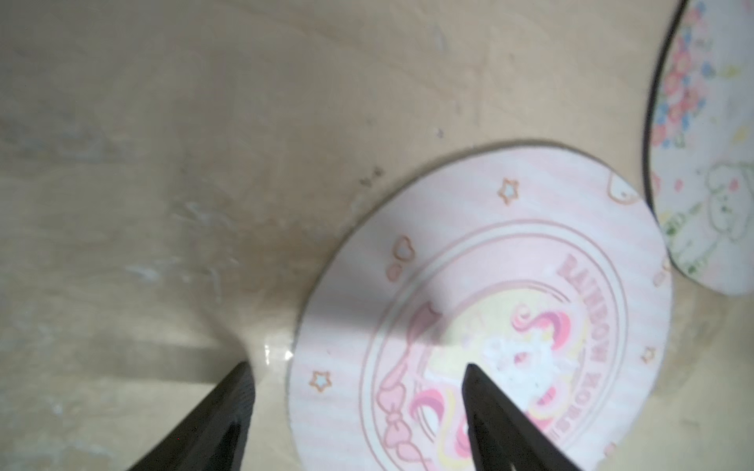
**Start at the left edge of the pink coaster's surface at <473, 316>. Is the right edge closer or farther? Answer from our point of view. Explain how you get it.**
Normal (right, down, forward): (0.22, 0.26, -0.94)
Result: farther

